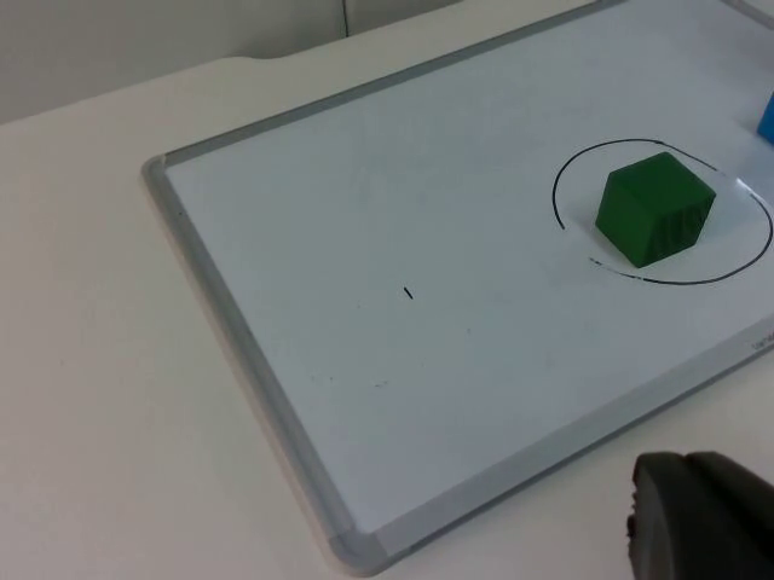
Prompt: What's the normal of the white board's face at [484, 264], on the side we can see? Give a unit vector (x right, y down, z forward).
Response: [-0.05, -0.66, -0.75]

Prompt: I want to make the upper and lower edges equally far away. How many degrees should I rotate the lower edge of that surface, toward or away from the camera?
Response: Turn it away from the camera by 43°.

